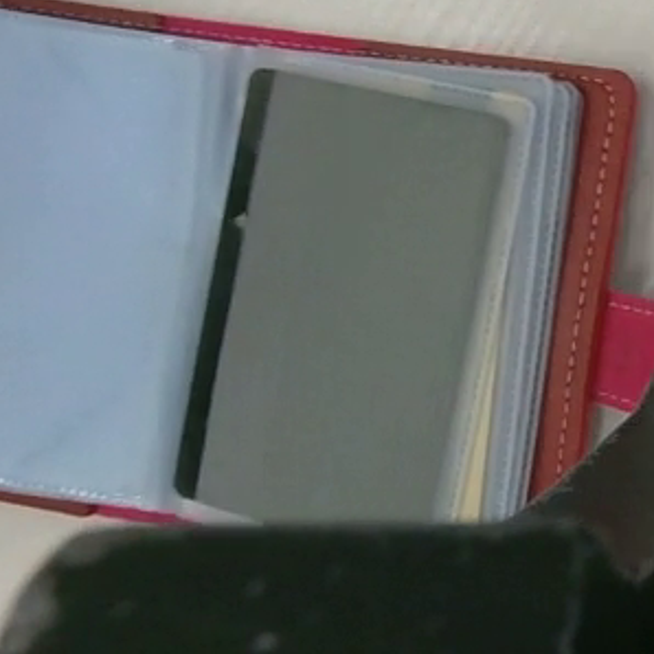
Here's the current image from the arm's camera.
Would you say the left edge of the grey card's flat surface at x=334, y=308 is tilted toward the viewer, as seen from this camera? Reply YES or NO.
NO
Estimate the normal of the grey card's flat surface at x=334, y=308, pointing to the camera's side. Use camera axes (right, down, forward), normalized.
(-0.51, 0.11, -0.85)
